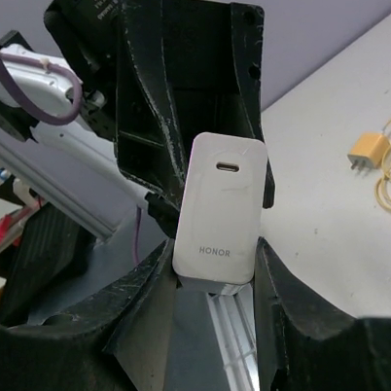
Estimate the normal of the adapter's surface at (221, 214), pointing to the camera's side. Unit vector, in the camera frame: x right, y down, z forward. [0.00, -0.23, -0.97]
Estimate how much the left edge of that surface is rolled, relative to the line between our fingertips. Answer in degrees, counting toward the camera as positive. 6
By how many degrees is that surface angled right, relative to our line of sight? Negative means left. 4
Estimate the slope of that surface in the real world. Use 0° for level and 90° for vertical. 51°.
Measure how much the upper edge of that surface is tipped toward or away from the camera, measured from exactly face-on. Away from the camera by 11°.
